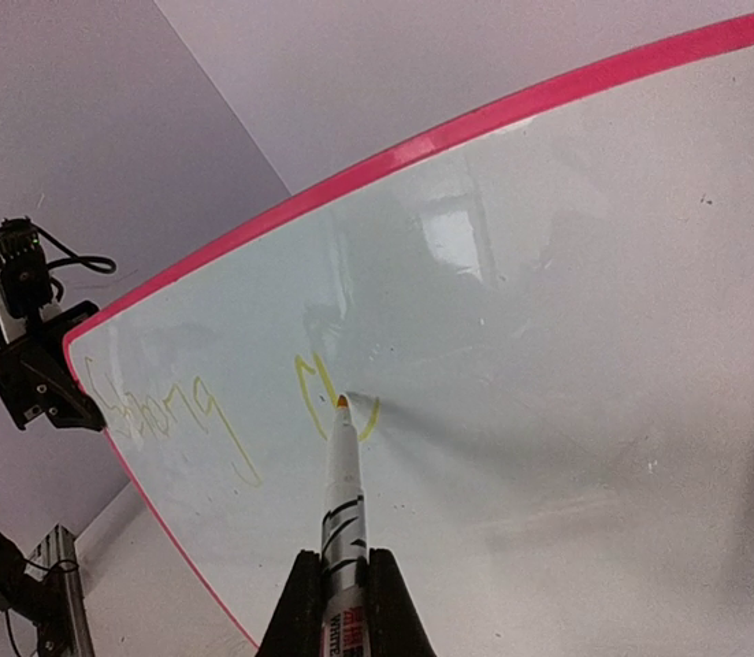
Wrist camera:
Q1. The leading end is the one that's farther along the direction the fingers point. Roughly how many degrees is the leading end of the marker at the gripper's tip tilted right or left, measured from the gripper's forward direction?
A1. 0 degrees

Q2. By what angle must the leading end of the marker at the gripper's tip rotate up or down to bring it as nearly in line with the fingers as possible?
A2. turn it 6 degrees up

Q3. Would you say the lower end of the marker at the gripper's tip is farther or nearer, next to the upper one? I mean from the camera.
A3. nearer

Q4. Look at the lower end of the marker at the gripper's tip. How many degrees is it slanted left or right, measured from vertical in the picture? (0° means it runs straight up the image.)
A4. 0 degrees

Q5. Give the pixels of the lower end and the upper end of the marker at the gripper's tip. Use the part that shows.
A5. <344, 656> and <343, 396>

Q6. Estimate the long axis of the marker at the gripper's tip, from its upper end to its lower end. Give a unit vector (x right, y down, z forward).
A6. (0.07, 0.35, -0.94)

